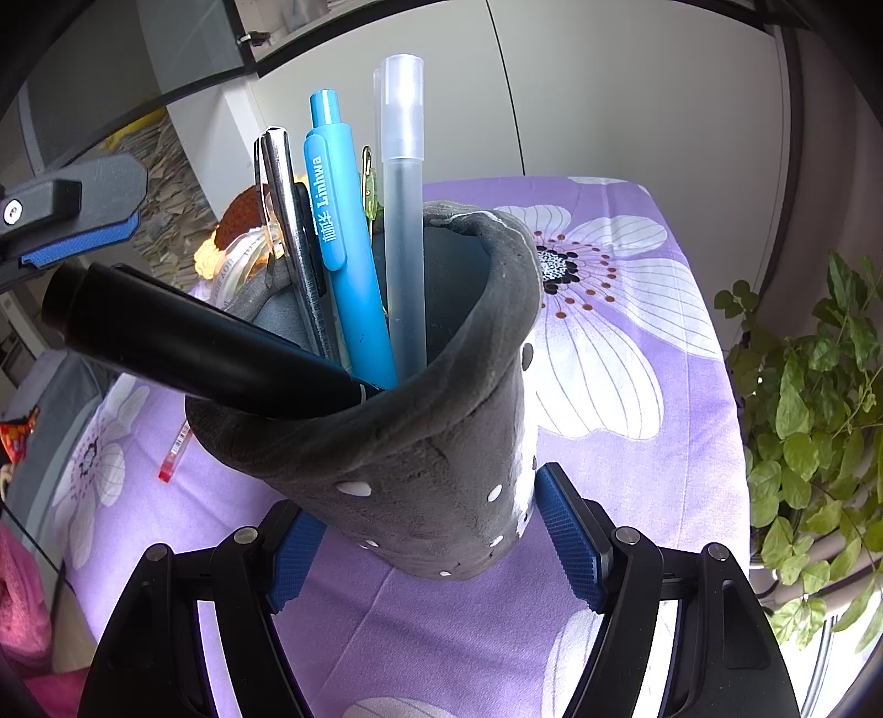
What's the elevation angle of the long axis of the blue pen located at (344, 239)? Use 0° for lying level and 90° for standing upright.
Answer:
66 degrees
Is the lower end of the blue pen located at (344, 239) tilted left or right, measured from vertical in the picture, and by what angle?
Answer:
Right by 12 degrees
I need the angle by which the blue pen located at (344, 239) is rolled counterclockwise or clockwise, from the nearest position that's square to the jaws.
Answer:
Counterclockwise by 10 degrees
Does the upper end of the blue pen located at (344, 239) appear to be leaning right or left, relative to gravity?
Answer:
Right
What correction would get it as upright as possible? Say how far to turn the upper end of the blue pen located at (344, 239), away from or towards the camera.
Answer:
Turn it towards the camera by 22 degrees
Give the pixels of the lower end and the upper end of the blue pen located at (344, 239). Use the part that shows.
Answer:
(380, 390) and (318, 90)
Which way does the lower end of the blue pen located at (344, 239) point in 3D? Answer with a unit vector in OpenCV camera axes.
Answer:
x=0.17, y=0.92, z=0.36
